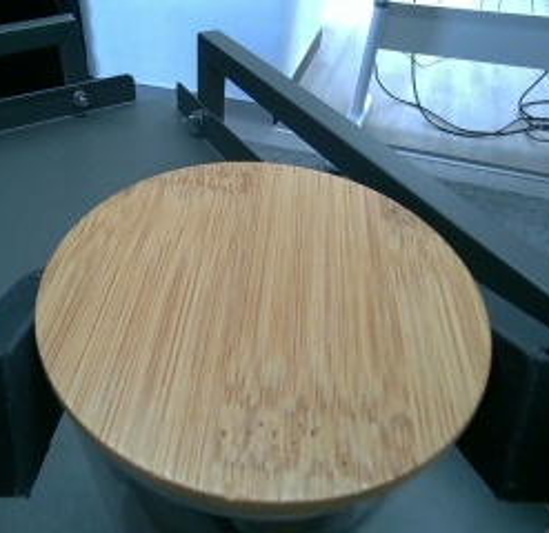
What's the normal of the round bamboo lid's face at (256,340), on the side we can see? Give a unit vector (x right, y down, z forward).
[0.11, -0.71, -0.70]
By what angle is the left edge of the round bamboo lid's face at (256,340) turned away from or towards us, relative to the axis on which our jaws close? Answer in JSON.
{"direction": "away", "degrees": 1}
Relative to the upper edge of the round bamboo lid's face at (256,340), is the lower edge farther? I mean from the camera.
No
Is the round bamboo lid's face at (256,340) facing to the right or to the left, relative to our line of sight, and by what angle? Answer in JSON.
{"direction": "right", "degrees": 6}
